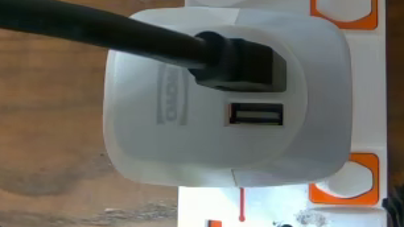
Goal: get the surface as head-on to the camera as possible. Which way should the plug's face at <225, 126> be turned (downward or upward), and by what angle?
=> turn it 4 degrees up
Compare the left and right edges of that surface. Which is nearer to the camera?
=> right
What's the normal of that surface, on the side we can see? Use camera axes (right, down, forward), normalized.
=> [-0.26, 0.04, -0.96]
